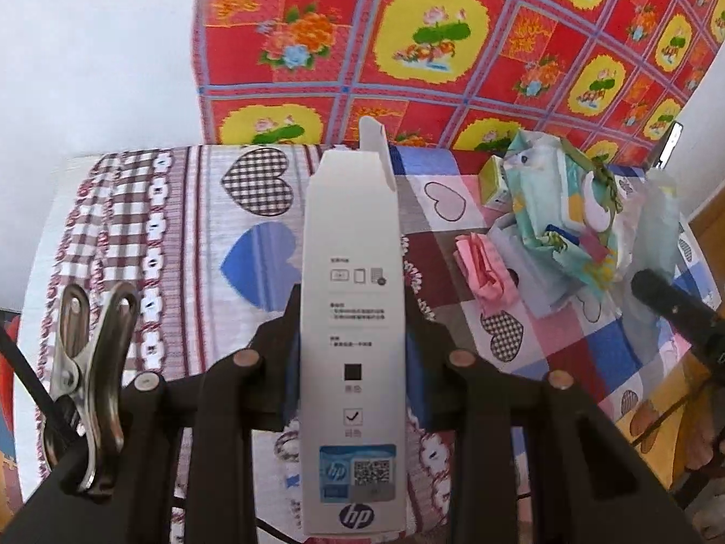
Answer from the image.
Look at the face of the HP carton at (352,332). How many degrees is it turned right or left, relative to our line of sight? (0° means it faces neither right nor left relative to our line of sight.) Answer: 2 deg right.
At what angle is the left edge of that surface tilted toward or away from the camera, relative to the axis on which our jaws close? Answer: 1 deg toward the camera.
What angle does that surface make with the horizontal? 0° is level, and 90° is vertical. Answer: 14 deg.
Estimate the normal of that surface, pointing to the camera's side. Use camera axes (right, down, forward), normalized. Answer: x=0.07, y=-0.27, z=-0.96
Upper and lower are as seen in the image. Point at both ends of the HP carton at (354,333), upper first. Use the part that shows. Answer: (354,122) and (351,538)
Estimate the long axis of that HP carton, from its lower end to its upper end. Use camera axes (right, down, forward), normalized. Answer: x=-0.01, y=-0.96, z=0.27
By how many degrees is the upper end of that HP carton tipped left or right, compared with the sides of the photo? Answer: 0 deg.
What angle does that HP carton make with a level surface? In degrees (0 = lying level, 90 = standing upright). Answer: 10 deg.
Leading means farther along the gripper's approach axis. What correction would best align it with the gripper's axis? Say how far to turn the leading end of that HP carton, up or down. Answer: Turn it 48 deg down.
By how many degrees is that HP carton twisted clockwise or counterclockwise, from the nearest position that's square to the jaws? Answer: 1 deg clockwise.
